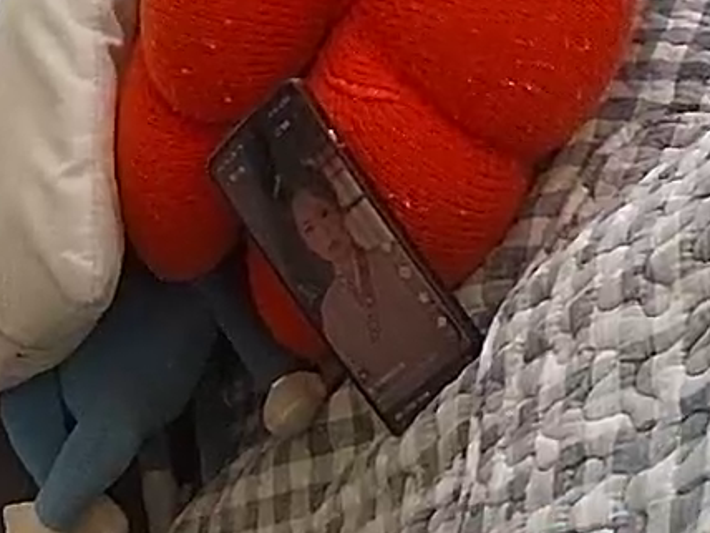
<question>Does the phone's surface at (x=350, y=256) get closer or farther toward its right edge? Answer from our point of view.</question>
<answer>closer</answer>
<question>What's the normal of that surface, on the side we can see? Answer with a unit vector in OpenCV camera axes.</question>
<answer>(-0.50, 0.31, -0.81)</answer>
